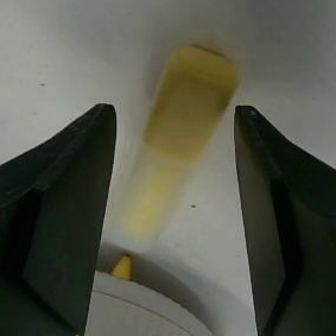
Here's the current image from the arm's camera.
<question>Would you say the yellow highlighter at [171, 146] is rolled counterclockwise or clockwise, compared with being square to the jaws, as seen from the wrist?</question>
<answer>Clockwise</answer>
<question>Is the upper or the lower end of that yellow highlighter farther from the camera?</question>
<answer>The lower end</answer>
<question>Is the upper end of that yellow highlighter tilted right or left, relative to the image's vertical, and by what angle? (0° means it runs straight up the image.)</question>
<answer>Right by 23°</answer>
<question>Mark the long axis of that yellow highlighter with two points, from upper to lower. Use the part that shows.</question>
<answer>[211, 51] and [127, 247]</answer>
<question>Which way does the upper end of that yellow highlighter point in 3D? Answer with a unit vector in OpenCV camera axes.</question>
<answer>(0.24, -0.54, -0.81)</answer>
